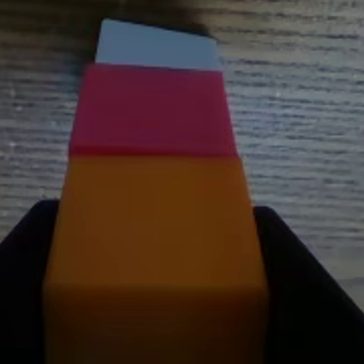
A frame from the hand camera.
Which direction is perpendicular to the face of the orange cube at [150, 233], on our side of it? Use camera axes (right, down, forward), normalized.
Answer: x=0.06, y=-0.76, z=-0.65
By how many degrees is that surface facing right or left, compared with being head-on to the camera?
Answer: Right by 3°
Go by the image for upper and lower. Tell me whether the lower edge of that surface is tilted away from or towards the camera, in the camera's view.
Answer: Towards the camera
